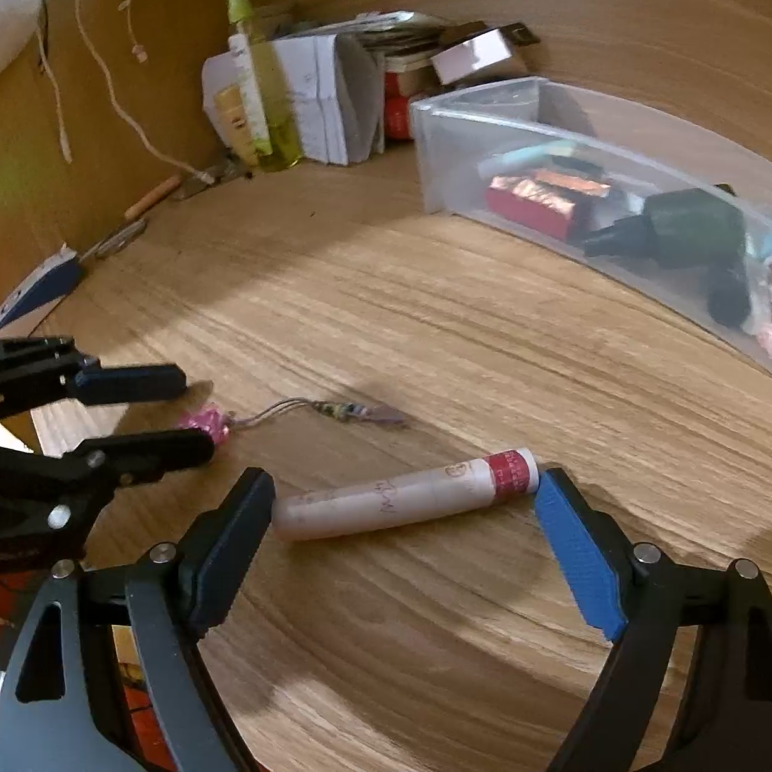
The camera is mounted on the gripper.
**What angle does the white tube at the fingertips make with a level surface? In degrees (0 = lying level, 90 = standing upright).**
1 degree.

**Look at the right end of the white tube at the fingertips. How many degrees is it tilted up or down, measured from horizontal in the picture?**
13 degrees up.

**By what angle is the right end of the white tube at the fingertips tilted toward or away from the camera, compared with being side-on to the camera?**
2 degrees toward the camera.

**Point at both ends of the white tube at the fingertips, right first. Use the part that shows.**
536,465 and 273,526

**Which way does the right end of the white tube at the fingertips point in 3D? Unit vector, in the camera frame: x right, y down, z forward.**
x=0.97, y=-0.23, z=-0.02

